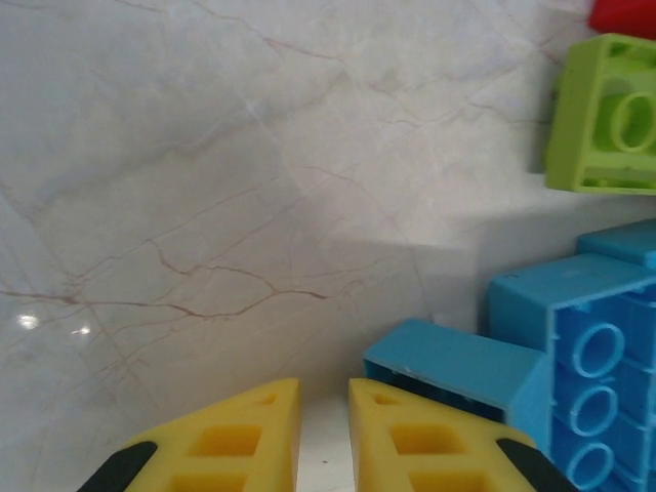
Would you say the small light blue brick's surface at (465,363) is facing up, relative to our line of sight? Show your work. Normal (right, down, forward): [-0.15, -0.93, -0.33]
Result: Yes
